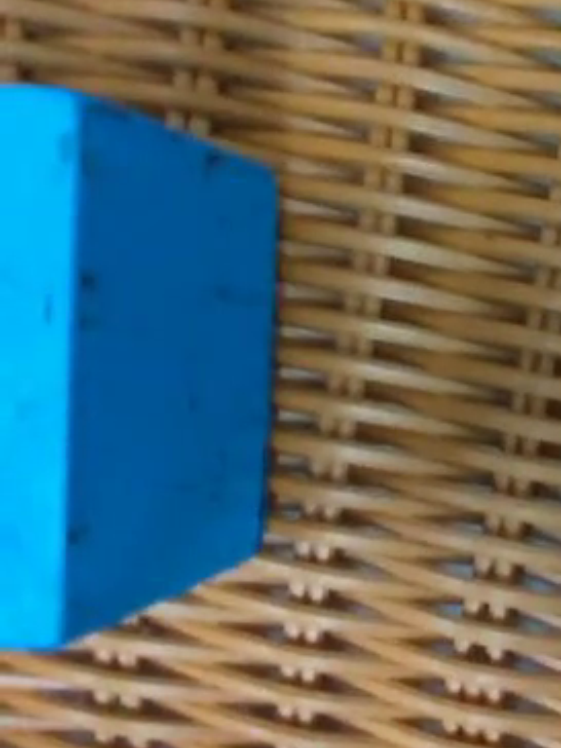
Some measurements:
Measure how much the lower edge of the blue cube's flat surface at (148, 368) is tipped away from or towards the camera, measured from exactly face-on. 6 degrees away from the camera
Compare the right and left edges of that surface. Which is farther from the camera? the right edge
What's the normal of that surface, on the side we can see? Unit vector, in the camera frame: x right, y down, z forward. (0.94, 0.05, -0.34)
